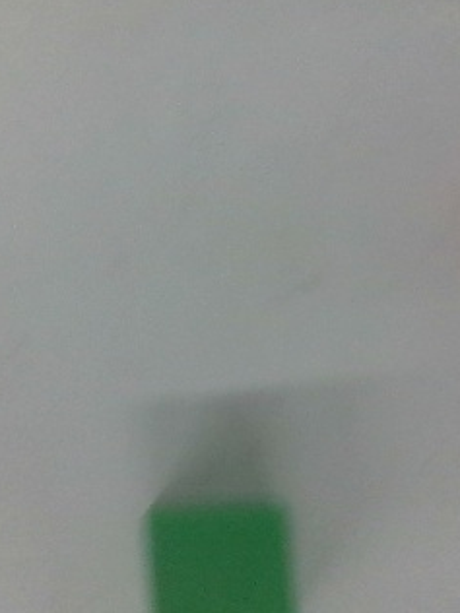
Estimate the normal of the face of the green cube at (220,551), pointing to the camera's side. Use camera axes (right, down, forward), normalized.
(-0.01, -0.13, -0.99)
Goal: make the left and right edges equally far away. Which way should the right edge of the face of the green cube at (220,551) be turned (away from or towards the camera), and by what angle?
turn it 2° away from the camera
